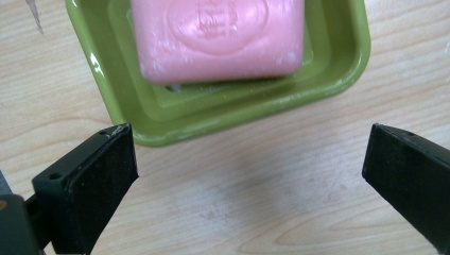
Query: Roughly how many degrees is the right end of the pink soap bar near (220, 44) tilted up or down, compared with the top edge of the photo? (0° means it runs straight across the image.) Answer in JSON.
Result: {"direction": "up", "degrees": 3}
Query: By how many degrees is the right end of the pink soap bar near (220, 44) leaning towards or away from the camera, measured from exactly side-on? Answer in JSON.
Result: {"direction": "towards", "degrees": 3}
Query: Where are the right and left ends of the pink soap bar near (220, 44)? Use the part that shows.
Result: (303, 40) and (137, 48)
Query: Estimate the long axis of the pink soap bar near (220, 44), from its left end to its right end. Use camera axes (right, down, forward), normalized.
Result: (1.00, -0.03, -0.04)
